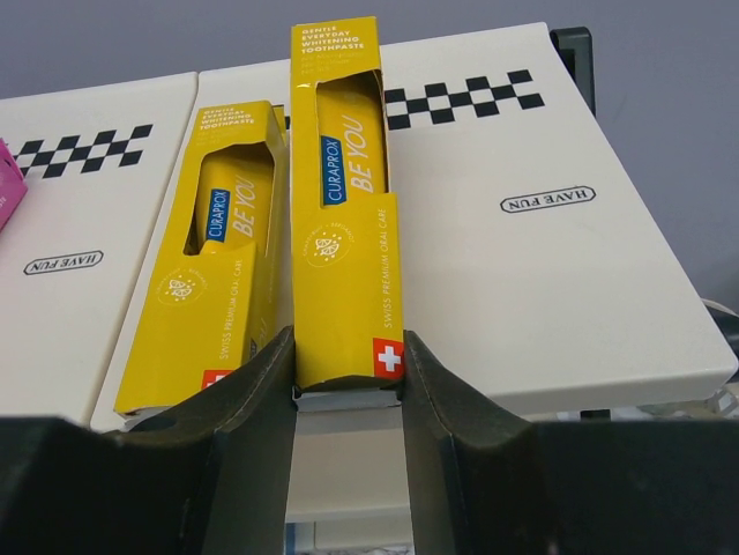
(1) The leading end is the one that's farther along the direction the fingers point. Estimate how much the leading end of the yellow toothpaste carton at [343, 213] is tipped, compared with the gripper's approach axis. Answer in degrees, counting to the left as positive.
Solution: 4
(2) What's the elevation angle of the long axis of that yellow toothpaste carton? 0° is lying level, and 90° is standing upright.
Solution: 9°.
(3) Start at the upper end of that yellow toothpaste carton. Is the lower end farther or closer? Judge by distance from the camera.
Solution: Closer.
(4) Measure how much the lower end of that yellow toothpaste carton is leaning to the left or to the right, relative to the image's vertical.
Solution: 3° right.
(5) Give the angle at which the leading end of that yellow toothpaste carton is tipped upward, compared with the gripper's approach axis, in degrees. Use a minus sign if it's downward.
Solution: 13
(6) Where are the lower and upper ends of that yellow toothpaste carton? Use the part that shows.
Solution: [351, 389] and [334, 18]
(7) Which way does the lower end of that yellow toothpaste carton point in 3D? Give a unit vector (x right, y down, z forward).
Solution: (0.06, 0.88, -0.47)
